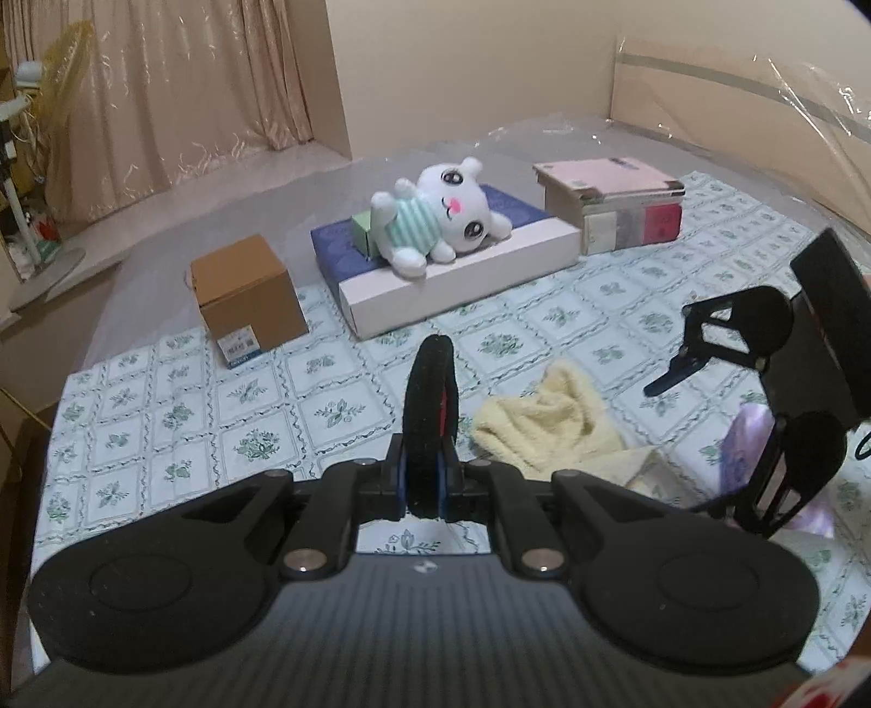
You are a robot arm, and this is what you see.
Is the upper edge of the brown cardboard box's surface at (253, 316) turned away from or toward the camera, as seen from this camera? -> toward
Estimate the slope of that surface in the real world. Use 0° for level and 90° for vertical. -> 86°
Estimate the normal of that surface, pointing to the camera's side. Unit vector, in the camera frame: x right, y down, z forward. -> (0.56, 0.47, -0.69)
